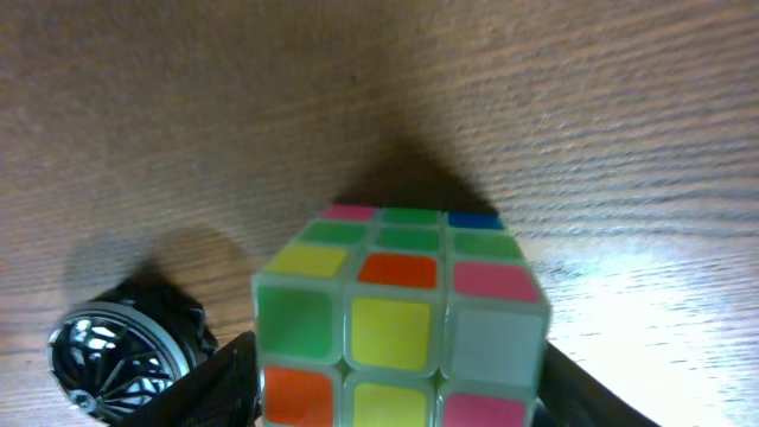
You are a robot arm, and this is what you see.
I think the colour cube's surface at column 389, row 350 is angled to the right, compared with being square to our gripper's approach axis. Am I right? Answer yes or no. No
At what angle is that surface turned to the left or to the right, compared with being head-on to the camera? 7 deg left
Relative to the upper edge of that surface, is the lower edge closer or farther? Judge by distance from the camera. Farther
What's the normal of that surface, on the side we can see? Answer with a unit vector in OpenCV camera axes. (-0.14, 0.17, -0.98)
